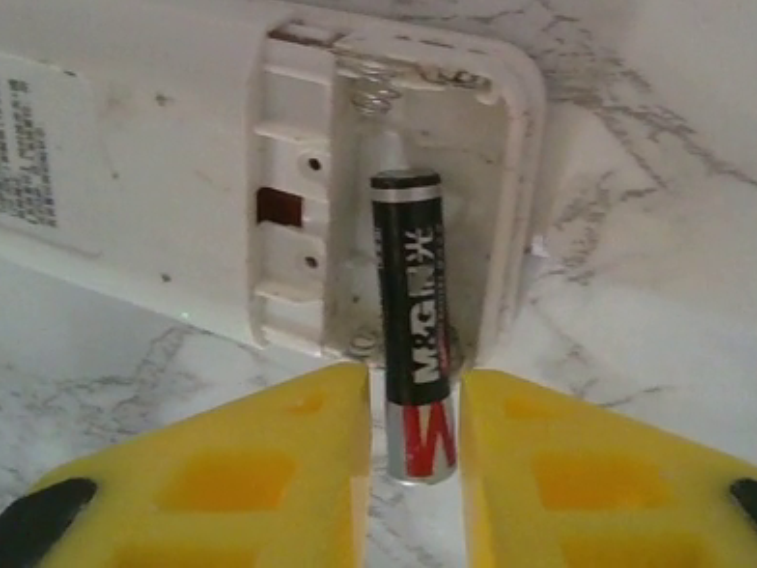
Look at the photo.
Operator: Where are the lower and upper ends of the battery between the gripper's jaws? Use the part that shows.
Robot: (428, 482) and (403, 168)
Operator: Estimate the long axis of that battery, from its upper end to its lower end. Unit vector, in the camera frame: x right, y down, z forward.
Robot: (0.08, 0.94, 0.34)
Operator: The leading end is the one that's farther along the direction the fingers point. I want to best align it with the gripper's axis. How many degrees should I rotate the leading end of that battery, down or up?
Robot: Turn it 73 degrees down
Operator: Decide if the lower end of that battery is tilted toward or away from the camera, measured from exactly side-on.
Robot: Away from the camera
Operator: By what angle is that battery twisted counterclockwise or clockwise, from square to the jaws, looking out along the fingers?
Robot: 5 degrees counterclockwise
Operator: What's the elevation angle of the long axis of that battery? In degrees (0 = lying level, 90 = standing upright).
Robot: 10 degrees
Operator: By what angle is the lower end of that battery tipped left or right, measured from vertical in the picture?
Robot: 4 degrees right
